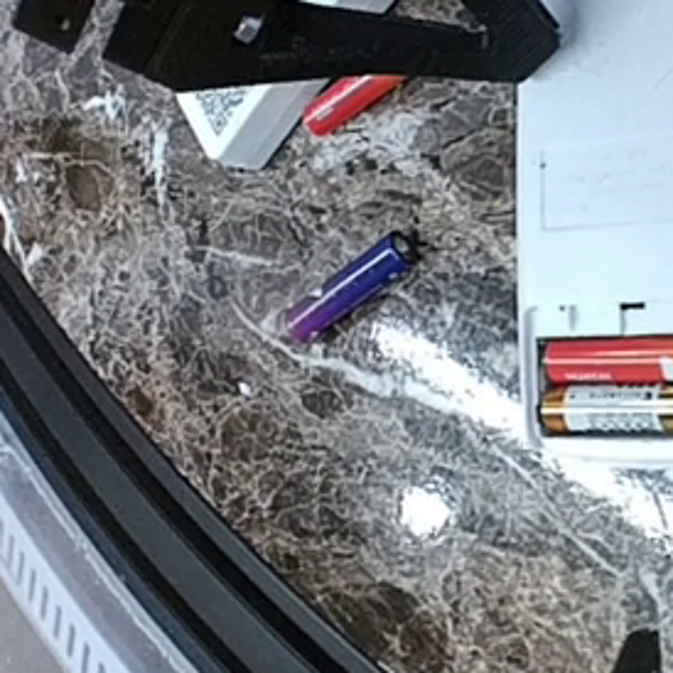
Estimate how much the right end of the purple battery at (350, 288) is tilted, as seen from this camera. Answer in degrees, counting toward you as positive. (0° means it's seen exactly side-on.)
32

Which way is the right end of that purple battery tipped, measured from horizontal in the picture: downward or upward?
Up

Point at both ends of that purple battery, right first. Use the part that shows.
(413, 244) and (288, 334)

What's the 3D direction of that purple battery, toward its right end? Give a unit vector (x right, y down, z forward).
x=0.68, y=-0.47, z=-0.57

